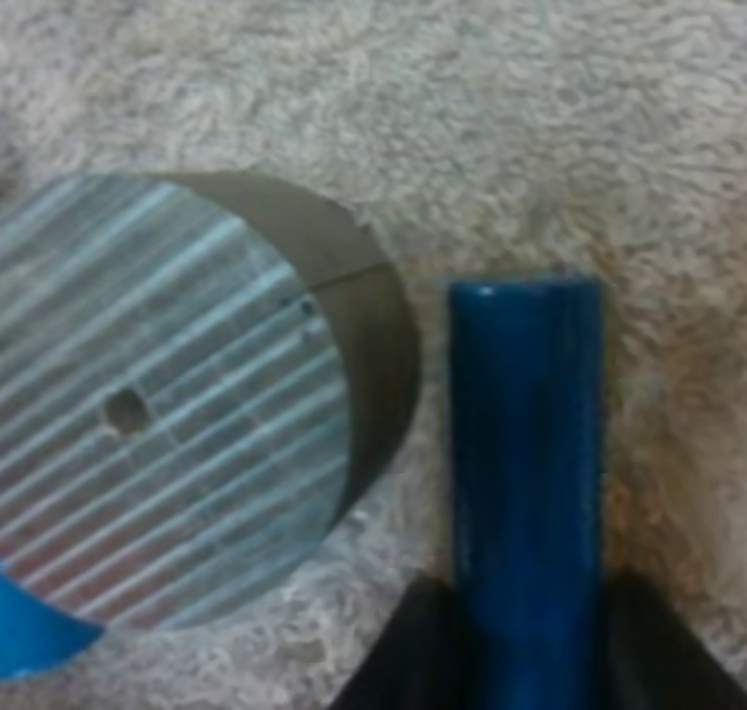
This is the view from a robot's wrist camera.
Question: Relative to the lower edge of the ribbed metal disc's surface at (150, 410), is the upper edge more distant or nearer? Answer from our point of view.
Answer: Nearer.

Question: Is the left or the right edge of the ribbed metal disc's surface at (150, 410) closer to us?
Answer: The right edge.

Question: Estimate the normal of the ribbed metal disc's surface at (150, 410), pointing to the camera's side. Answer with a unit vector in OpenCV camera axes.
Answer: [-0.28, 0.21, -0.94]

